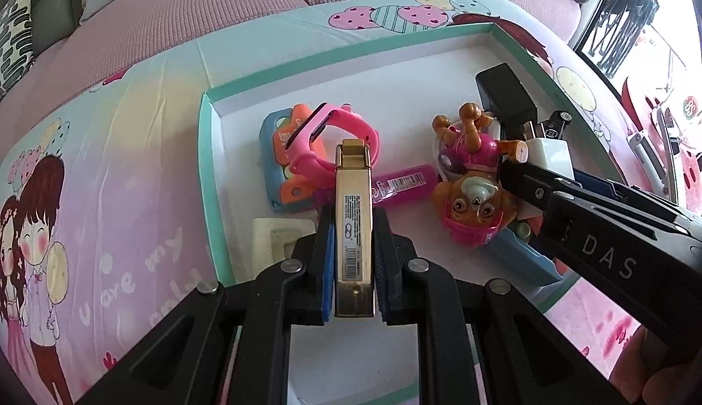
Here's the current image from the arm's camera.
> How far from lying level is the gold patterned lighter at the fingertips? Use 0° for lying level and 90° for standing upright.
2°
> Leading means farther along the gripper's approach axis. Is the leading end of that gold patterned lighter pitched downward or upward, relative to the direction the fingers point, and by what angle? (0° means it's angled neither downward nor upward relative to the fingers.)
up by 44°
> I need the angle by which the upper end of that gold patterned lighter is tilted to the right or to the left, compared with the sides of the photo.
left by 1°
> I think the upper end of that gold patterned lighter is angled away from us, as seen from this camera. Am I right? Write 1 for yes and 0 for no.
1
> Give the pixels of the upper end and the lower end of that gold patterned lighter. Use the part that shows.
column 352, row 139 and column 354, row 317
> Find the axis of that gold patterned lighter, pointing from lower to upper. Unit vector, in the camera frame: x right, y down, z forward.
x=-0.01, y=-0.95, z=0.32
